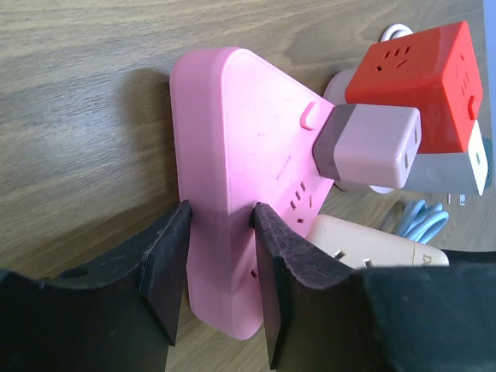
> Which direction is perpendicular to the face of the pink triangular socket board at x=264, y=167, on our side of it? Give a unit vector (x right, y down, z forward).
x=0.79, y=0.16, z=-0.59
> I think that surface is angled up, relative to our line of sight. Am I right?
no
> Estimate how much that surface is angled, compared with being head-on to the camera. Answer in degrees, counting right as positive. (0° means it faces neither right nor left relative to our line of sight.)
56
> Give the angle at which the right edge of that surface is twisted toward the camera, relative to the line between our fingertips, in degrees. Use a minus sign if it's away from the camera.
-50
